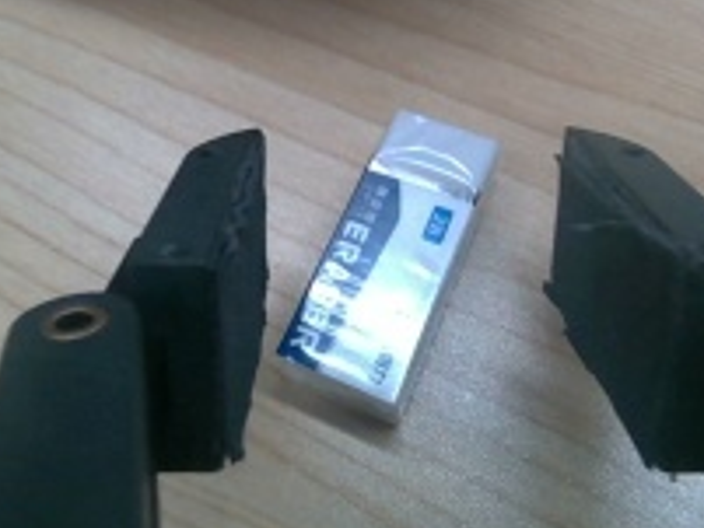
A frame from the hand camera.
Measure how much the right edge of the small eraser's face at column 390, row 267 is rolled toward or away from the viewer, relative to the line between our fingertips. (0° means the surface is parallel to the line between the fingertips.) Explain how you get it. Normal (right, down, forward): [-0.02, -0.38, -0.92]
Line between the fingertips: [1.00, 0.00, 0.01]
Result: toward by 2 degrees
